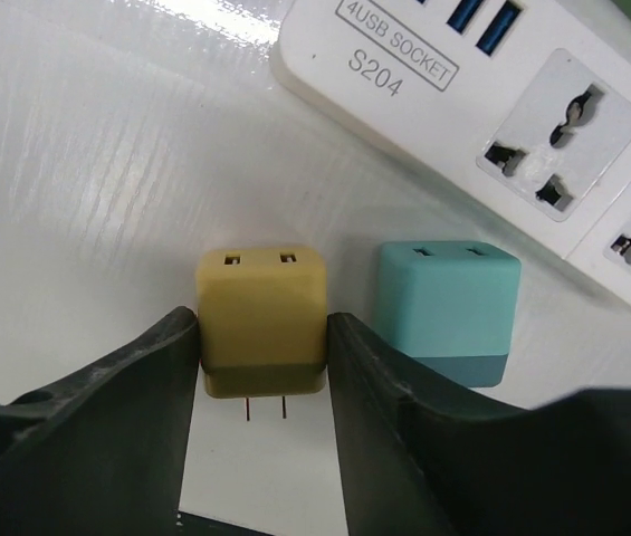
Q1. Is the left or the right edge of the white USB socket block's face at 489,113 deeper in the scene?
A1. right

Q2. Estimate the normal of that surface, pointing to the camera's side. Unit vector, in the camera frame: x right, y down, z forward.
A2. x=0.15, y=0.33, z=-0.93

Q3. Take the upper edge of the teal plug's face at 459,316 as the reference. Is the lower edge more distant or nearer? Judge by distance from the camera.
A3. more distant

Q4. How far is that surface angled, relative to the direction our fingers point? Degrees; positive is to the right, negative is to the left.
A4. 4

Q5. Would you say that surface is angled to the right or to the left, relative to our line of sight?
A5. right

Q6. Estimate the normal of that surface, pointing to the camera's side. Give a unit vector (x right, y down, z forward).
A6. x=0.15, y=0.28, z=-0.95

